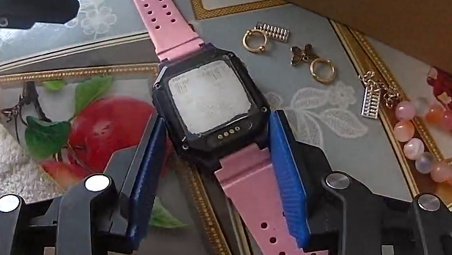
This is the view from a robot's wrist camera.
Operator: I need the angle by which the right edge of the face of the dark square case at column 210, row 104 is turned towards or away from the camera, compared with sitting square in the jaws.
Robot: towards the camera by 3°
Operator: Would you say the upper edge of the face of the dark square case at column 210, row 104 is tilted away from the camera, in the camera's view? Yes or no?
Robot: yes
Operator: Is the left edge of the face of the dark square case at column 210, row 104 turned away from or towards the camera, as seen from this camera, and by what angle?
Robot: away from the camera by 5°
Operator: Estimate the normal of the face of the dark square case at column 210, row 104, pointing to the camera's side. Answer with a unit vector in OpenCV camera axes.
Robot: x=-0.03, y=-0.35, z=-0.94
